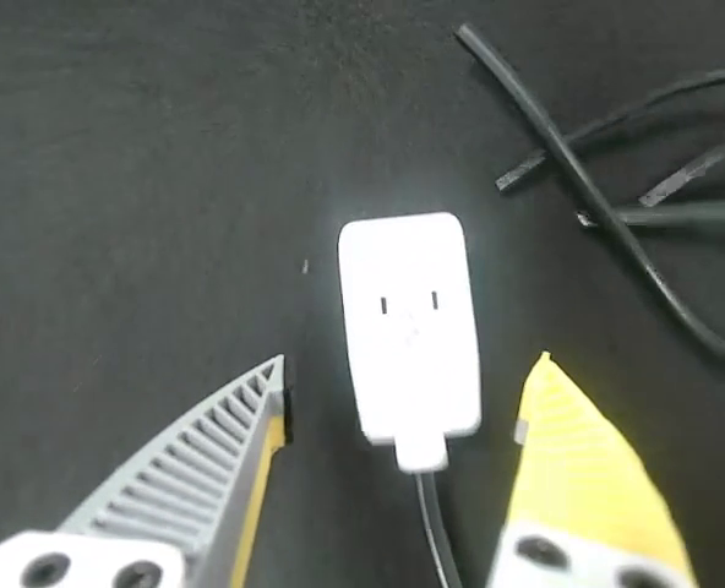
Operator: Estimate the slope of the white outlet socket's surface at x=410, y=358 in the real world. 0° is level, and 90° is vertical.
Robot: 3 degrees
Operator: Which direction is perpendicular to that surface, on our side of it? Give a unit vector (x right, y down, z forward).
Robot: x=0.05, y=-0.08, z=-1.00
